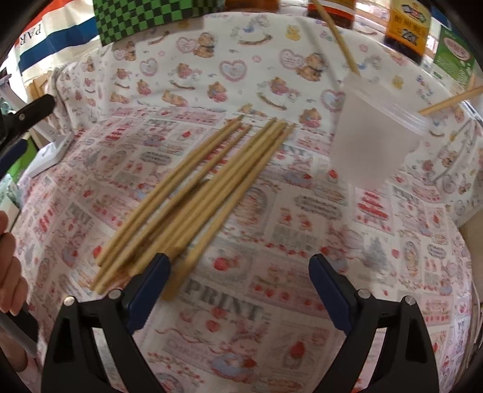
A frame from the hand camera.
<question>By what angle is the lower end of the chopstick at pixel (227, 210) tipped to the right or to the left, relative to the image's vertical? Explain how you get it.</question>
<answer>Ends: lower (163, 298); upper (292, 123)
Result: 37 degrees left</answer>
